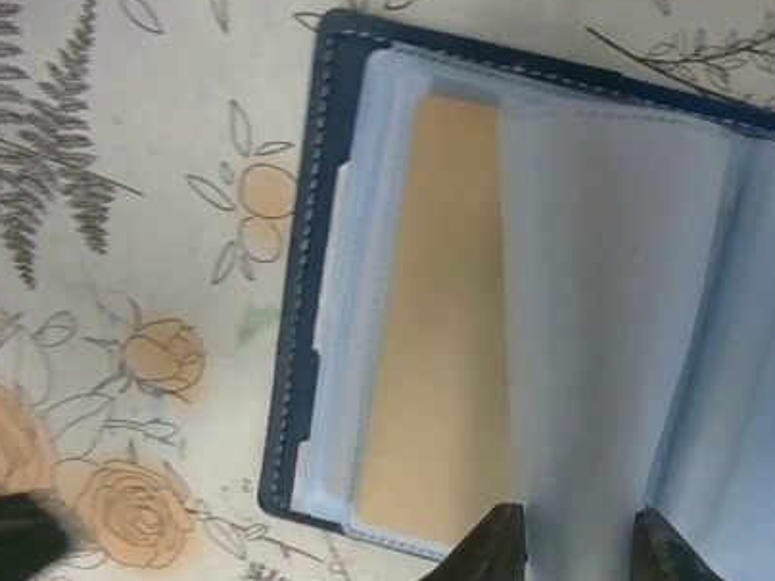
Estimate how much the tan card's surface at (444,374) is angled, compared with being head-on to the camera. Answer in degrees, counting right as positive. -27
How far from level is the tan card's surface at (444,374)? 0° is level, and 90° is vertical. 10°
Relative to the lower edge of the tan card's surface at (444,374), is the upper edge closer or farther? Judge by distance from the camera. closer
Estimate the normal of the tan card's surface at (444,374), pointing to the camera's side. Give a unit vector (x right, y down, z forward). [-0.49, 0.14, -0.86]
